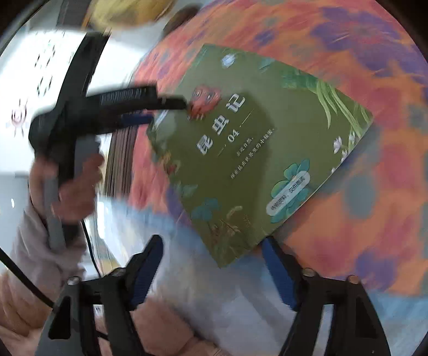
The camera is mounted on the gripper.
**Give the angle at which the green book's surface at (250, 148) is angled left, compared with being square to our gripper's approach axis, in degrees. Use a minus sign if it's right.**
44

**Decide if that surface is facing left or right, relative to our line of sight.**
Left

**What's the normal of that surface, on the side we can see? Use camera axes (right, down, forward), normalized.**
(-0.66, -0.09, -0.75)

